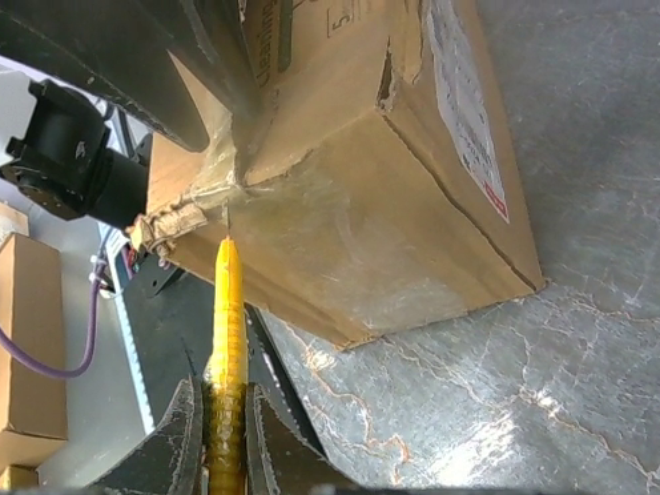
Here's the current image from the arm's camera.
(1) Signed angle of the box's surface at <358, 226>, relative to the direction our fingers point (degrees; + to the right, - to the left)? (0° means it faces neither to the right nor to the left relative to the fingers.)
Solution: -4
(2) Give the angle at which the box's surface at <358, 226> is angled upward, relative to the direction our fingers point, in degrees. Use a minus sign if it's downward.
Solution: -15
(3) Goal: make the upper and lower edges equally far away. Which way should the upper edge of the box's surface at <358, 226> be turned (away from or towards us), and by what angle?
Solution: Turn it 55° away from us
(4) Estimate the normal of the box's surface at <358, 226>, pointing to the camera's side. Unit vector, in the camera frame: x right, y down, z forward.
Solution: (0.03, 0.84, -0.55)
